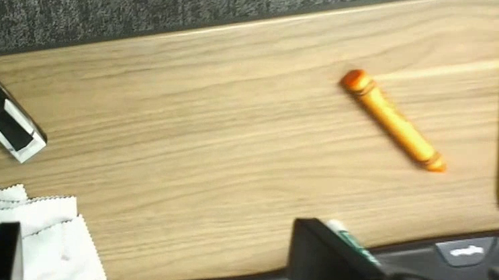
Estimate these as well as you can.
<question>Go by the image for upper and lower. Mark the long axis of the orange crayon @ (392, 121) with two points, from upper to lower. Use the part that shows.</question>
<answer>(348, 71) and (440, 173)</answer>
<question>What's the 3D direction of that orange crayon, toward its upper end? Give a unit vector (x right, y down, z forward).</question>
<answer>(-0.63, -0.66, -0.41)</answer>
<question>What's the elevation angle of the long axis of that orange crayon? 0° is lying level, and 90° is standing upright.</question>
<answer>3°</answer>
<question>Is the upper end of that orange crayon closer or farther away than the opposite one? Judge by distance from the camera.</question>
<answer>Closer</answer>
